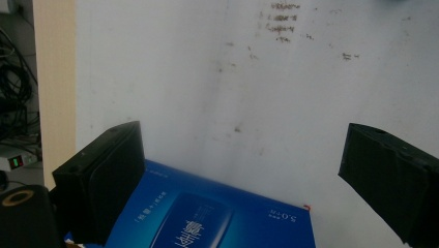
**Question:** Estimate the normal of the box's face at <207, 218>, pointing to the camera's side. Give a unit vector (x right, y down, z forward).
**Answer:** x=0.19, y=-0.93, z=-0.31

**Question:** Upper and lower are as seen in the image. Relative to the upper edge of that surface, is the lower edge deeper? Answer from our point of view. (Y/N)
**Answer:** N

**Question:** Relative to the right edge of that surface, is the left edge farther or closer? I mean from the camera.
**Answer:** closer

